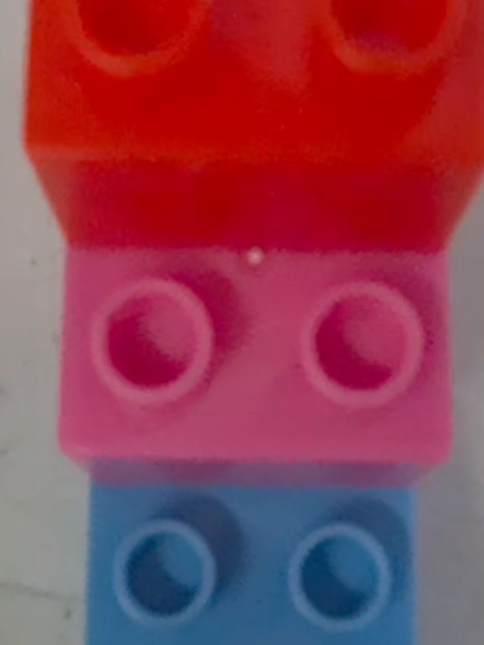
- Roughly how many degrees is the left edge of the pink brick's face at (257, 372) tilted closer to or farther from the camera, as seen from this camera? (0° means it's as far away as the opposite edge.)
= Farther by 2 degrees.
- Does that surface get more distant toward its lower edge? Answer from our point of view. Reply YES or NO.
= NO
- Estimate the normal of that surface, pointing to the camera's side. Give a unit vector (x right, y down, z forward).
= x=-0.04, y=-0.21, z=-0.98
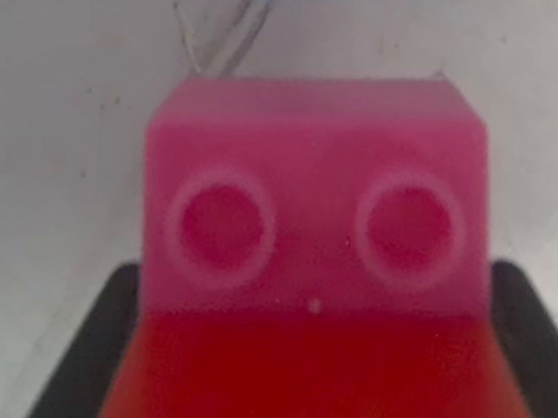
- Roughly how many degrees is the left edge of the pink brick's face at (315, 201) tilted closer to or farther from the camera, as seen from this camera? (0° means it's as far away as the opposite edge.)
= Closer by 2 degrees.
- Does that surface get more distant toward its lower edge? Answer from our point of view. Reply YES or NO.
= YES
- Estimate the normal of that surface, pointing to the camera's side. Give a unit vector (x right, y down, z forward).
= x=0.00, y=0.29, z=-0.96
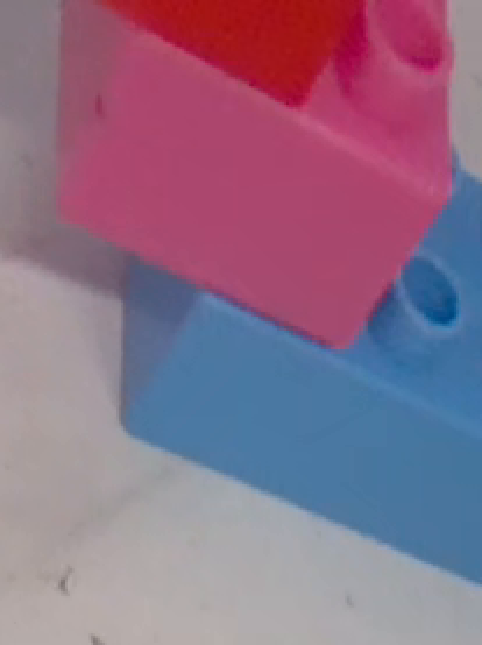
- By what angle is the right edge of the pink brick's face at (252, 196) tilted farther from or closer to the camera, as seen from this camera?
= 0 degrees.
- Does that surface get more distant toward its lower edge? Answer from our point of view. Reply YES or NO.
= YES
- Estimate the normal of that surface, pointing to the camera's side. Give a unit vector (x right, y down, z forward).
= x=-0.01, y=0.71, z=-0.70
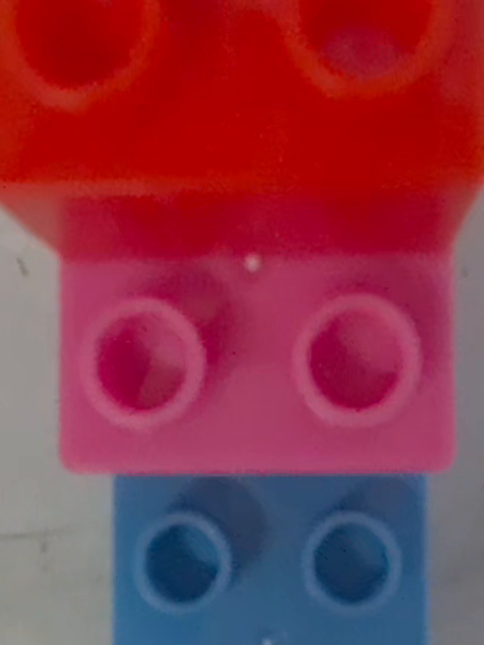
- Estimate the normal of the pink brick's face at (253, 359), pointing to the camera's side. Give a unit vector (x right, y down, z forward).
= x=-0.13, y=-0.11, z=-0.99
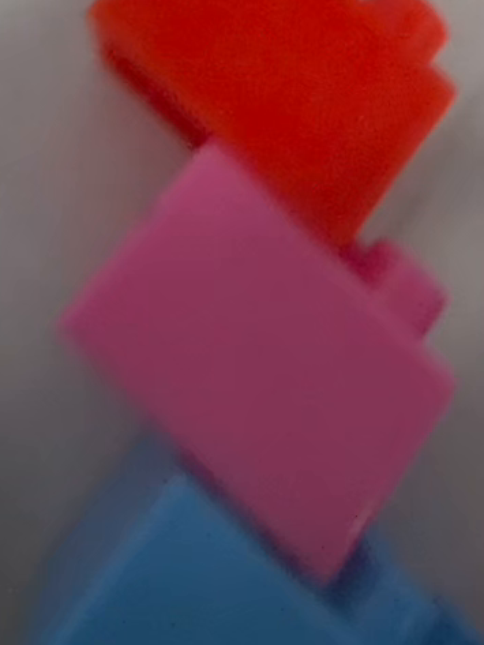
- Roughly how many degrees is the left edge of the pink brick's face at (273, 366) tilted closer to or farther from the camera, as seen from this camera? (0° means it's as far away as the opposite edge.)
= Closer by 6 degrees.
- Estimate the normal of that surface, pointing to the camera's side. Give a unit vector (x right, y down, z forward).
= x=0.08, y=0.15, z=-0.99
